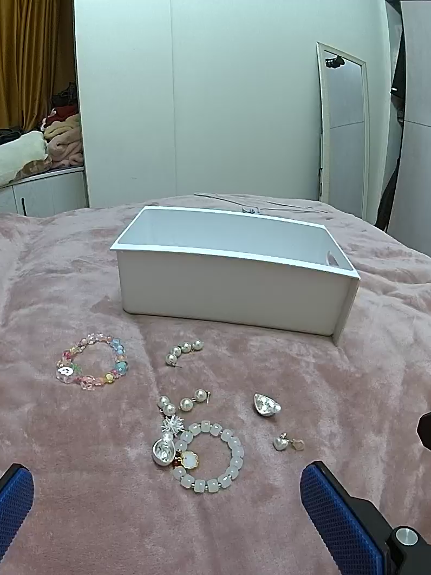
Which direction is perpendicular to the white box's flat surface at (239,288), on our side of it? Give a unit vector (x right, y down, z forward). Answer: [-0.07, 0.58, -0.81]
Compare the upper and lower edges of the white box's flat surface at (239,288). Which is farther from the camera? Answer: Lower.
